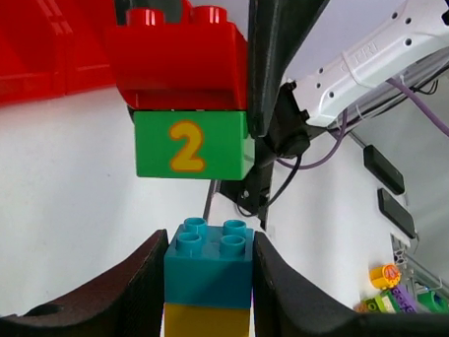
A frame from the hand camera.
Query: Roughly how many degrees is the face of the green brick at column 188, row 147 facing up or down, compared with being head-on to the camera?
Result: down by 12°
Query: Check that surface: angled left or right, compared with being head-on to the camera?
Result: left
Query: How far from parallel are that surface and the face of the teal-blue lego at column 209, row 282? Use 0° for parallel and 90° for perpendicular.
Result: 4°
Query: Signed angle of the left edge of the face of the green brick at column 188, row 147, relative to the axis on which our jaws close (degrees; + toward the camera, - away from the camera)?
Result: -6
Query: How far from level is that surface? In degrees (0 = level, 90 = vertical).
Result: 65°
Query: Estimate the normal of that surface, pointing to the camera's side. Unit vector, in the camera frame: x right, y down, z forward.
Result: x=-0.12, y=0.25, z=-0.96
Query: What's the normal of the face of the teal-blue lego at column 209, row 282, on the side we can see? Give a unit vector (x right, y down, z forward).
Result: x=-0.07, y=0.29, z=-0.95
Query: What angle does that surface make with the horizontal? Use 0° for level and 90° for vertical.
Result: 65°
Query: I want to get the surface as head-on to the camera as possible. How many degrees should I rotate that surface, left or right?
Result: turn it right by 7°
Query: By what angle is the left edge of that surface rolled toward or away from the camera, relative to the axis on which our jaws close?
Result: away from the camera by 3°
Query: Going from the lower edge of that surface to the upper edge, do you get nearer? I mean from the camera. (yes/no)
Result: yes
